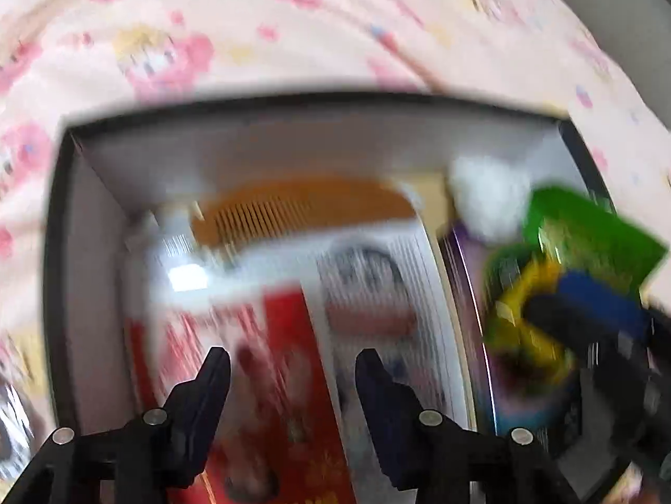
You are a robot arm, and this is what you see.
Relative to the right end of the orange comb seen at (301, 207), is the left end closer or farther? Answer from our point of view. closer
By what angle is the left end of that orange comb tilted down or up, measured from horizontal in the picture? down by 9°
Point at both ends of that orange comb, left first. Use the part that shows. (190, 227) and (413, 193)
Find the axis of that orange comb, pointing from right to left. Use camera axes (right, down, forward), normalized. x=-0.94, y=0.17, z=-0.30
